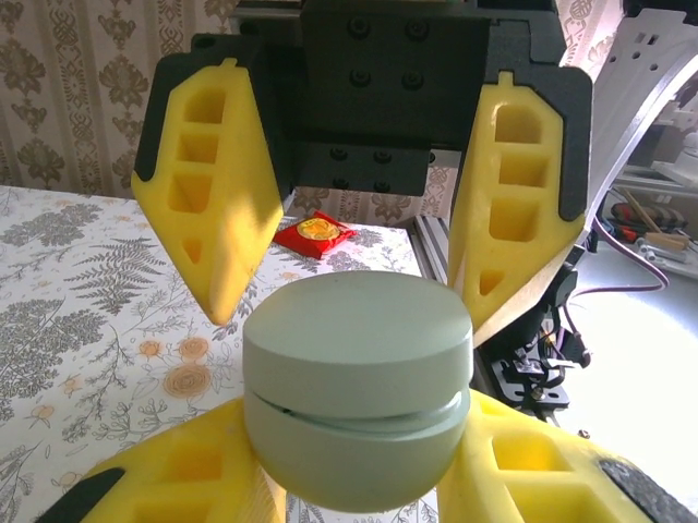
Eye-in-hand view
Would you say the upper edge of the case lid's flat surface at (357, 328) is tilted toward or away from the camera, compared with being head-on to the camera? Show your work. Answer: Normal (right, down, forward): x=-0.02, y=-0.95, z=-0.30
Result: Away from the camera.
